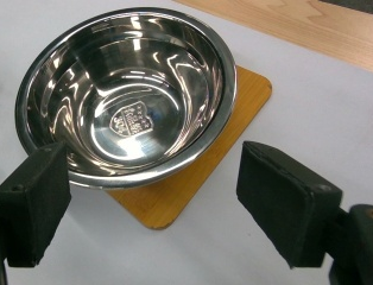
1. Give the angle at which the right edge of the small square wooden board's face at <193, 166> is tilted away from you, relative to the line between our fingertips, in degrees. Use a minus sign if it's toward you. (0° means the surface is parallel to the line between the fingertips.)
-11
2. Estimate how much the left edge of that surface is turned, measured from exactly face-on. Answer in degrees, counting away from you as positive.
-1
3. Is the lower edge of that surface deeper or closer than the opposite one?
closer
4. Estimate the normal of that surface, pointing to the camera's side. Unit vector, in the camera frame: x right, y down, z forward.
[-0.01, -0.45, -0.89]
